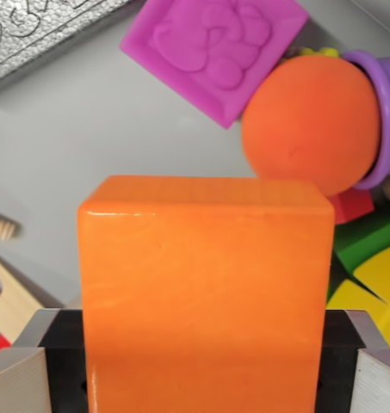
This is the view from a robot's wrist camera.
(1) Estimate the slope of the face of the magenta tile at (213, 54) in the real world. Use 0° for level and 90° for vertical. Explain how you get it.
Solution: Normal (right, down, forward): (0.03, 0.23, -0.97)
Up: (-0.02, 0.30, -0.95)
Result: 5°.
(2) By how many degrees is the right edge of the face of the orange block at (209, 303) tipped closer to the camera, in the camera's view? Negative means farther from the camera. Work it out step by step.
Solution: Normal (right, down, forward): (-0.03, 0.30, -0.95)
Result: 0
